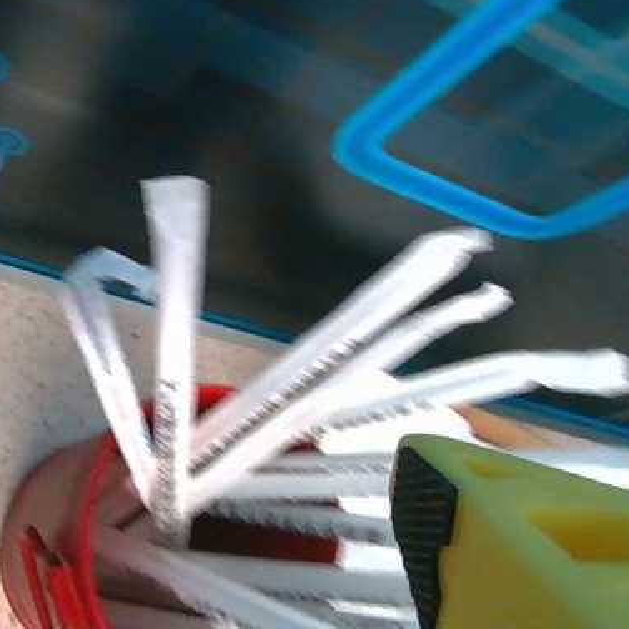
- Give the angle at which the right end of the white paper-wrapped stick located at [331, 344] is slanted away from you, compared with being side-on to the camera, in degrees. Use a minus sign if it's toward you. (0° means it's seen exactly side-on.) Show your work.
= Ends: right [480, 225]; left [187, 458]
Axis, left to right (right, down, forward): [0.73, -0.62, -0.29]
Result: -19
